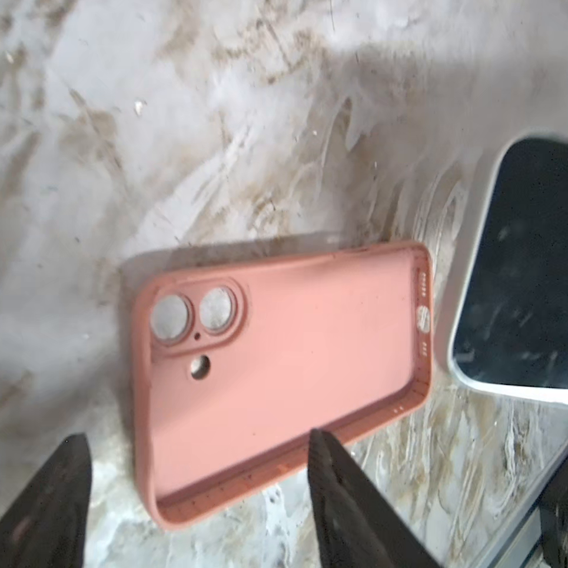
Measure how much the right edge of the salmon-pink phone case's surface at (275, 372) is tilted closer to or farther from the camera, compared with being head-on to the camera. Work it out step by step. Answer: Normal (right, down, forward): (0.65, 0.14, -0.74)
Result: Farther by 41 degrees.
